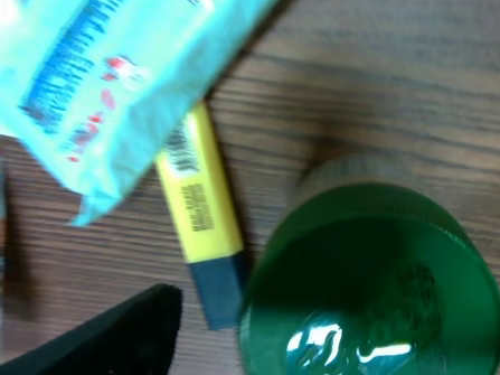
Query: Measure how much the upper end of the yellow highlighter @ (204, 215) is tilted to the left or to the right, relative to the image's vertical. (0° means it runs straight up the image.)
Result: to the left by 15 degrees
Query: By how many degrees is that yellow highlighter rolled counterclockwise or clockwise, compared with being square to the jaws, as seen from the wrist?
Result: counterclockwise by 11 degrees
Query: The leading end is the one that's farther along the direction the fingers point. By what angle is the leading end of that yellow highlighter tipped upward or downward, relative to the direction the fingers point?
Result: upward by 75 degrees
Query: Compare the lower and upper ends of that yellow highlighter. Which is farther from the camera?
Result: the lower end
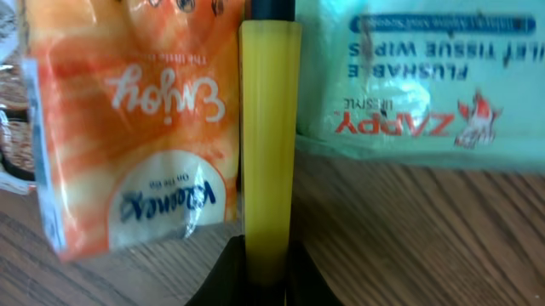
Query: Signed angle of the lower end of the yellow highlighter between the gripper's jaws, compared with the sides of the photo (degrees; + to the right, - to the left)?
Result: -1
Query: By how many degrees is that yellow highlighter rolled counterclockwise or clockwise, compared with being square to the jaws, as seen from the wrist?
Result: 0 degrees
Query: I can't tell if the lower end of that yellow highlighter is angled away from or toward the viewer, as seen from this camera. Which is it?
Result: away from the viewer
